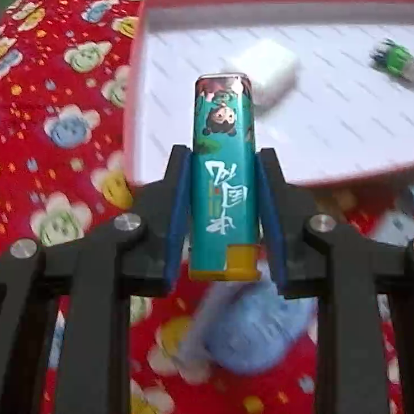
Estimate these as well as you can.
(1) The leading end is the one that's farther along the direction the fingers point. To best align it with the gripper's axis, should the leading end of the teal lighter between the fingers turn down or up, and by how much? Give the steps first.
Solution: Ends: upper (222,73); lower (223,281)
Axis, lower to upper (right, down, forward): [0.00, -1.00, 0.02]
Fingers: [0.02, -0.62, 0.78]
Result: Turn it down by 51 degrees
